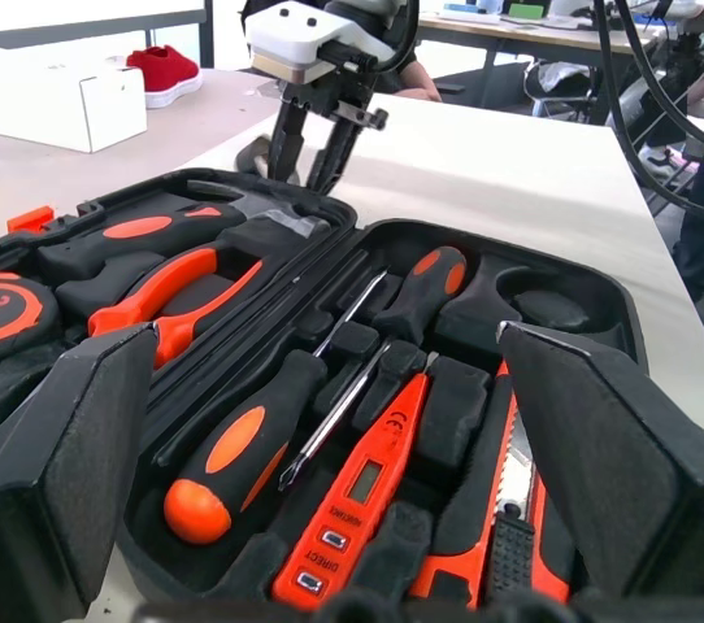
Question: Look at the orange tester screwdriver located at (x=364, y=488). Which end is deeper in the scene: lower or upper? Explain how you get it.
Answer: Ends: upper (x=426, y=374); lower (x=295, y=613)
Axis, lower to upper (right, down, forward): (0.40, -0.47, 0.79)
Result: the upper end

